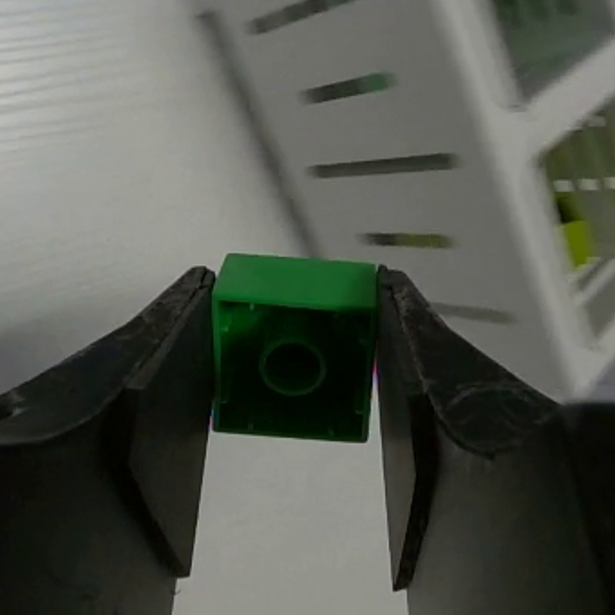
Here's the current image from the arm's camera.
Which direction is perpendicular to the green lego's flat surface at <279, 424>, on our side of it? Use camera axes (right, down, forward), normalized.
x=-0.03, y=0.42, z=-0.91
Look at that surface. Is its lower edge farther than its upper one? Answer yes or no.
Yes.
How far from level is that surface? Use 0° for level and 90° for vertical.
41 degrees.
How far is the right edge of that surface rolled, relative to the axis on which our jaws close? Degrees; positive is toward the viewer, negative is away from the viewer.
0
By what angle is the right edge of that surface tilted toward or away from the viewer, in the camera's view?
4 degrees toward the viewer.
